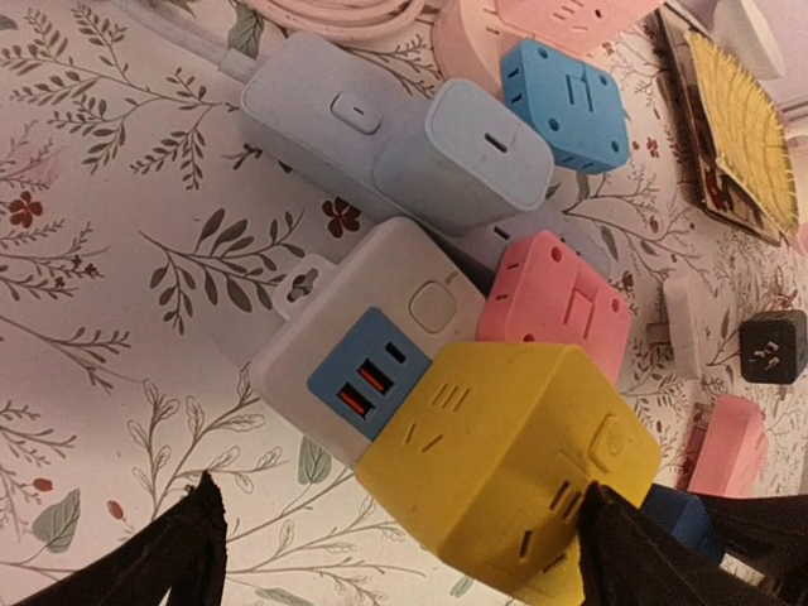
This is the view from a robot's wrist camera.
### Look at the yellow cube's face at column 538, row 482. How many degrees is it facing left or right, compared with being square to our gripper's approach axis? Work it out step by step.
Normal (right, down, forward): [0.39, -0.07, -0.92]
Fingers: [0.00, -0.44, 0.90]
Result: right by 26°

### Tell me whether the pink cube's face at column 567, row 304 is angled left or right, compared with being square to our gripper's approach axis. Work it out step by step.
Normal (right, down, forward): [0.44, -0.11, -0.89]
Fingers: [0.00, -0.44, 0.90]
Result: right

